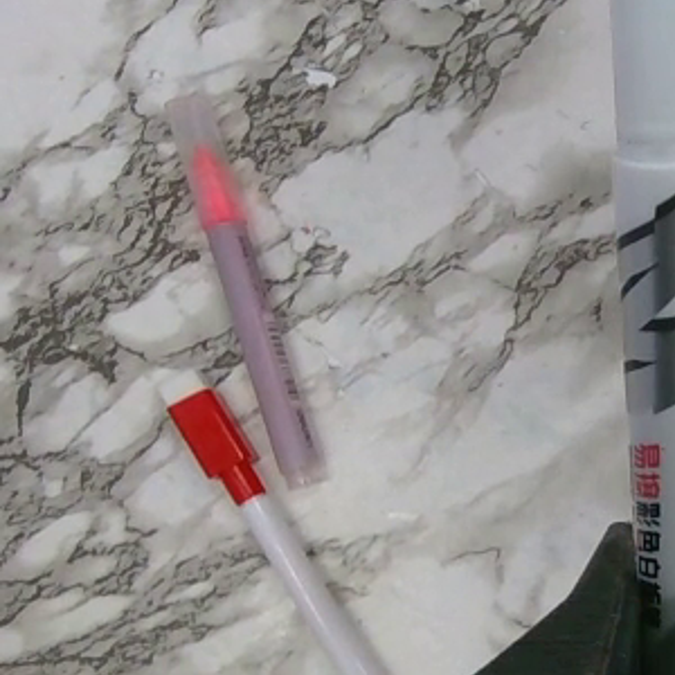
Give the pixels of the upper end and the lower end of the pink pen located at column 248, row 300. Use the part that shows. column 183, row 97 and column 307, row 484
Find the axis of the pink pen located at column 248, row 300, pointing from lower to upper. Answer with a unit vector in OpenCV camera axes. [-0.26, -0.93, 0.25]
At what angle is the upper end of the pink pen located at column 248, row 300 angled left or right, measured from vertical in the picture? 18 degrees left
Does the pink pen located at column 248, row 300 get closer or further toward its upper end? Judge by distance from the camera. Further
